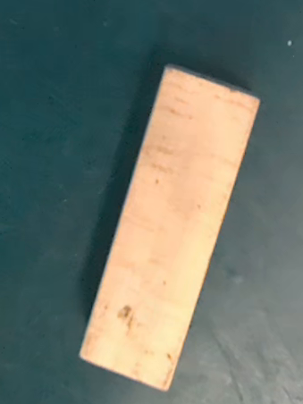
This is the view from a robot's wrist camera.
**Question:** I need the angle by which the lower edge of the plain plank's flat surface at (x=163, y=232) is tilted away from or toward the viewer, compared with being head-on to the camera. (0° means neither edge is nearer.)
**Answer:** Away from the viewer by 17 degrees.

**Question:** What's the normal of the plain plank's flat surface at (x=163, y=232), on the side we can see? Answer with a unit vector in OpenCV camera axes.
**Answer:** (-0.08, 0.25, -0.97)

